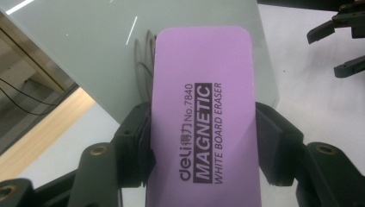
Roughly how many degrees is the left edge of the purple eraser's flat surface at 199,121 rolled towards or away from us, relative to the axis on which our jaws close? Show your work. Normal (right, down, forward): [-0.05, -0.15, -0.99]
Line between the fingertips: [1.00, 0.00, 0.00]
Result: Away from us by 3 degrees
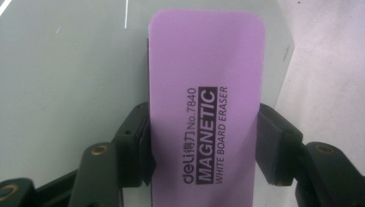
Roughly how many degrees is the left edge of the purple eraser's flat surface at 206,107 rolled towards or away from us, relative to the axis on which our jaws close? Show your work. Normal (right, down, forward): [0.07, 0.12, -0.99]
Line between the fingertips: [1.00, 0.00, 0.00]
Result: Towards us by 4 degrees
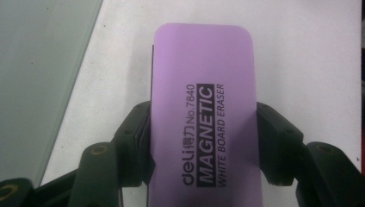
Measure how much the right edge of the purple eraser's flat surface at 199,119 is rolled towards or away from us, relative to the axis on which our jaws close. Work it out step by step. Normal (right, down, forward): [0.06, -0.16, -0.98]
Line between the fingertips: [1.00, 0.00, 0.00]
Result: Away from us by 4 degrees
